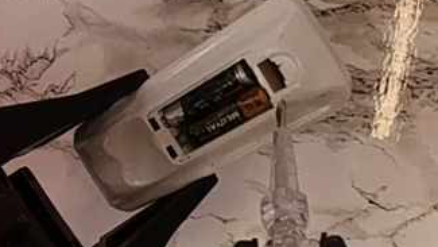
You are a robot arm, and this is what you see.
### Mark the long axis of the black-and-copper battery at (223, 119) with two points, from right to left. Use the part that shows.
(267, 95) and (178, 144)

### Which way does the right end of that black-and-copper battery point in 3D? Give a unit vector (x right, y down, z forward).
(0.75, -0.42, -0.51)

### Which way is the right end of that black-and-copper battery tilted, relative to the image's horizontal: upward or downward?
upward

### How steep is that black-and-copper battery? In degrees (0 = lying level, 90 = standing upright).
15°

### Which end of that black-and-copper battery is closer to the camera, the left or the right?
the right end

